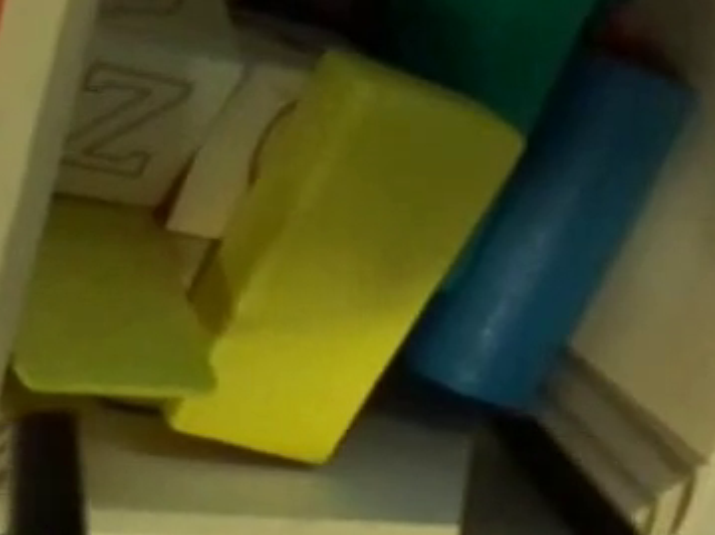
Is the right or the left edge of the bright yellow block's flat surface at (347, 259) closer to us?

Left.

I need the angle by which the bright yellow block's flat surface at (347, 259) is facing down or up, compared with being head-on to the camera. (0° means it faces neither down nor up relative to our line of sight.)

Down by 29 degrees.

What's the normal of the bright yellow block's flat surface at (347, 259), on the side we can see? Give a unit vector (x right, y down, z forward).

(0.37, 0.46, -0.81)

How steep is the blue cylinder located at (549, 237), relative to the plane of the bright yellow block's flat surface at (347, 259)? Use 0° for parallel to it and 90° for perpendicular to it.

1 degree.

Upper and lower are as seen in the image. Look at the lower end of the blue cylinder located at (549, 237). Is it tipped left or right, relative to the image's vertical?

Left.

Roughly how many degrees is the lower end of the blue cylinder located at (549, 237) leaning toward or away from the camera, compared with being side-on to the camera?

Away by 12 degrees.

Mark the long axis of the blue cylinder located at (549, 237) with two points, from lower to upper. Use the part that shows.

(460, 399) and (644, 66)

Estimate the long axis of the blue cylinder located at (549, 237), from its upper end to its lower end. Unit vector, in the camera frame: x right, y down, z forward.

(-0.41, 0.87, 0.28)

